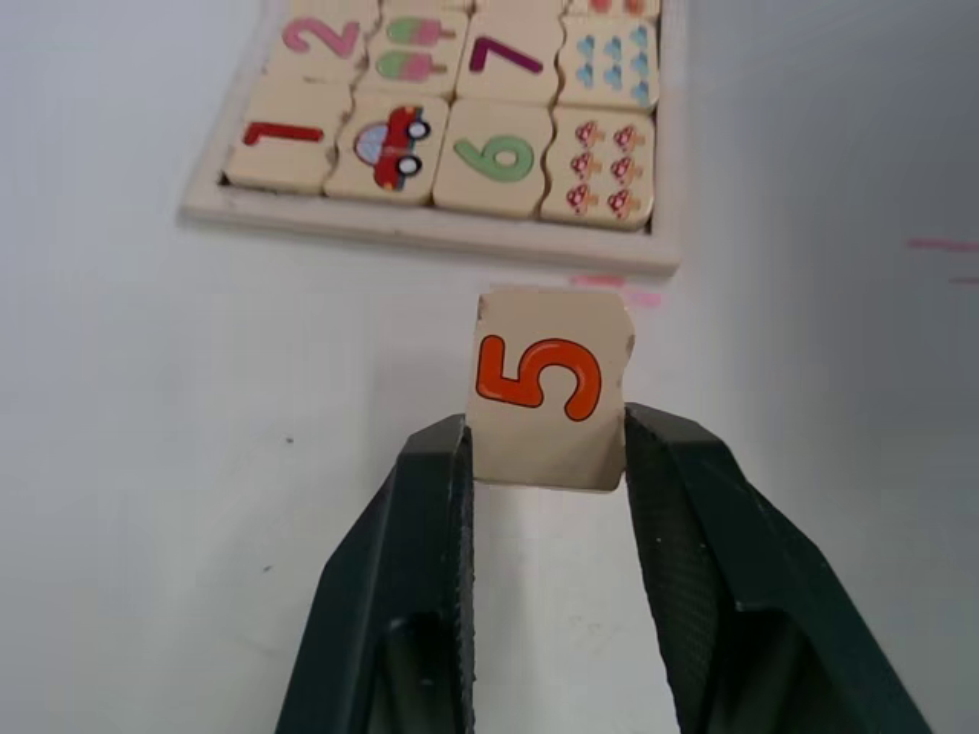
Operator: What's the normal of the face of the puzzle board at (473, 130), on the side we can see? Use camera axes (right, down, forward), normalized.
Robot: x=0.03, y=-0.37, z=-0.93
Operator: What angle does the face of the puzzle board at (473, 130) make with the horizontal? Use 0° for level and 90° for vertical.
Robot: 2°
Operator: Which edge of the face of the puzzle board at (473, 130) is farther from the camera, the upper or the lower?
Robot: the upper edge
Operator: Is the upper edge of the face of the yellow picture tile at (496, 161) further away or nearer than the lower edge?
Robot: further away
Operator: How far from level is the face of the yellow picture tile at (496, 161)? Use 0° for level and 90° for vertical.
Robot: 2°
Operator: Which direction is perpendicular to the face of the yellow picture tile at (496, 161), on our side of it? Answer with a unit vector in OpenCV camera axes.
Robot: x=0.03, y=-0.38, z=-0.92
